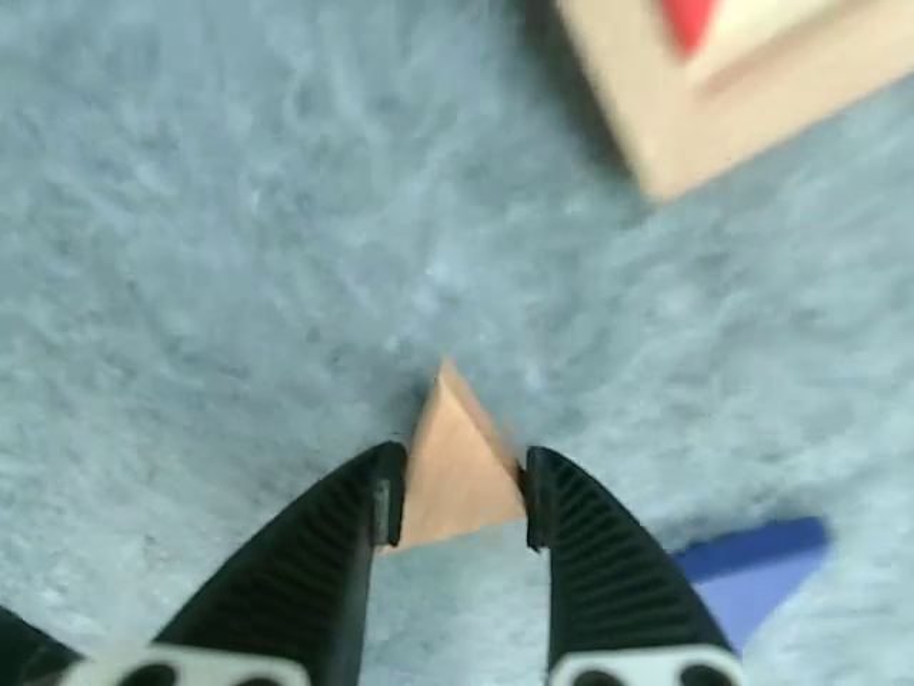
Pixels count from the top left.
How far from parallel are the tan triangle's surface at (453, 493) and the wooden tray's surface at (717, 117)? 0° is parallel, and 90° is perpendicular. 11°
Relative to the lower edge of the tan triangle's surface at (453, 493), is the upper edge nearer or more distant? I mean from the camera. Nearer
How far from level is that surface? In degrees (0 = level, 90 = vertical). 10°
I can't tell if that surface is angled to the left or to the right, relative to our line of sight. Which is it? To the left
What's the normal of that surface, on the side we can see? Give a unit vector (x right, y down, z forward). [-0.12, 0.39, -0.91]
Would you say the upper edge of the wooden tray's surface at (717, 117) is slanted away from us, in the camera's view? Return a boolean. False
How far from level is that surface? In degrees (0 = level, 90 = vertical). 1°
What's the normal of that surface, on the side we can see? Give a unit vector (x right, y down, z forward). [-0.06, 0.56, -0.83]
